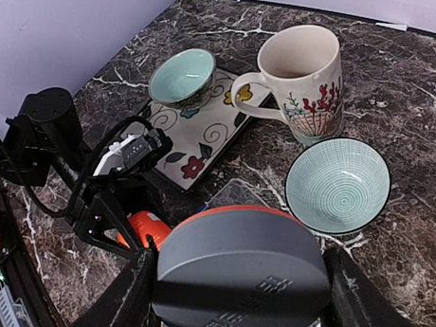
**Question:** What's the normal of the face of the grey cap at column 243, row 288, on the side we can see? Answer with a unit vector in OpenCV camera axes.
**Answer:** (-0.03, 0.46, -0.89)

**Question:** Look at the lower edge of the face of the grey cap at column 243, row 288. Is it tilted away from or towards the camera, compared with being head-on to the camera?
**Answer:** away

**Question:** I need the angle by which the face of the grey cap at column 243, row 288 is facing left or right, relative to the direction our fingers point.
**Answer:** 2 deg right

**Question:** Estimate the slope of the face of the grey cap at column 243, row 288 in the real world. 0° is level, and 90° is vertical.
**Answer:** 62 deg

